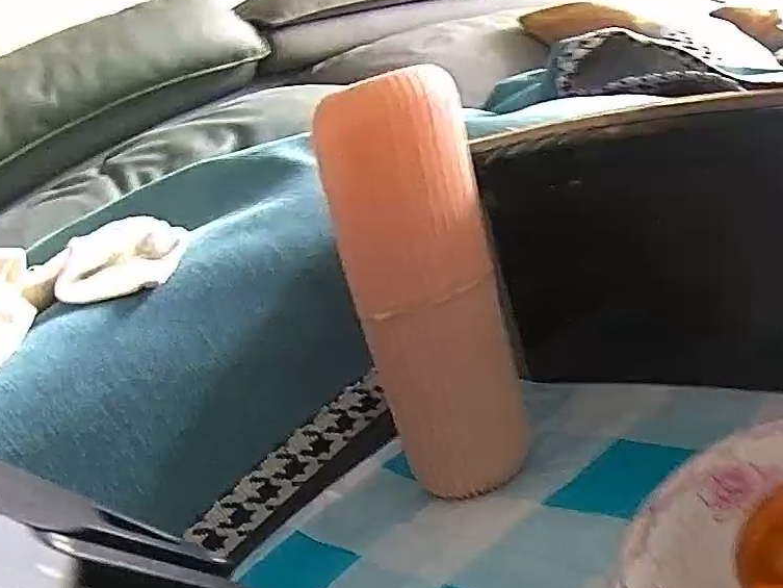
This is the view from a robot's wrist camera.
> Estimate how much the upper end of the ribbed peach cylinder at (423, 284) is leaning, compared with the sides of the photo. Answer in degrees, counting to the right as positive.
-15
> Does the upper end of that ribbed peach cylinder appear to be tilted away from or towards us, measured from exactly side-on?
towards us
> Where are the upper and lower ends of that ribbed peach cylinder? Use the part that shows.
(373, 77) and (486, 493)
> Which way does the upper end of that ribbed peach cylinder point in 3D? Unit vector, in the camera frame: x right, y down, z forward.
x=-0.31, y=-0.93, z=-0.20
